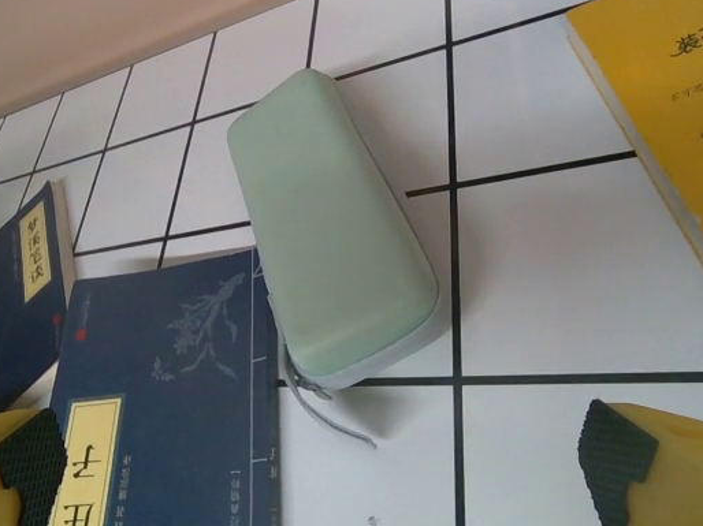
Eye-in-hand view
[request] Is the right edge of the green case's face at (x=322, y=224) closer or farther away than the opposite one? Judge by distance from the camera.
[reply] Closer
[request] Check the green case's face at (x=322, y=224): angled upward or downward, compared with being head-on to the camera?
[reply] Up
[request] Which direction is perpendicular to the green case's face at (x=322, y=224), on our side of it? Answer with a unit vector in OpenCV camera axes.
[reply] [-0.42, -0.38, -0.82]
